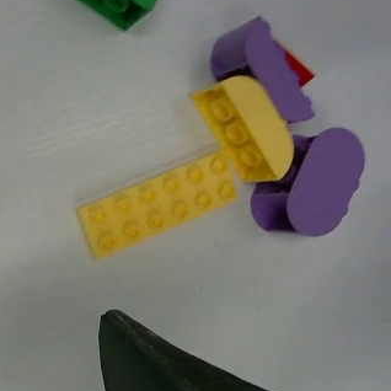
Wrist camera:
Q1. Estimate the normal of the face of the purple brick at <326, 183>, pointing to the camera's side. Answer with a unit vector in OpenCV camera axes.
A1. x=0.52, y=-0.02, z=-0.86

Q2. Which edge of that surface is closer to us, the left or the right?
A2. Left

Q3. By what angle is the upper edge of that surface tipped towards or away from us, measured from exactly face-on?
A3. 2 degrees away

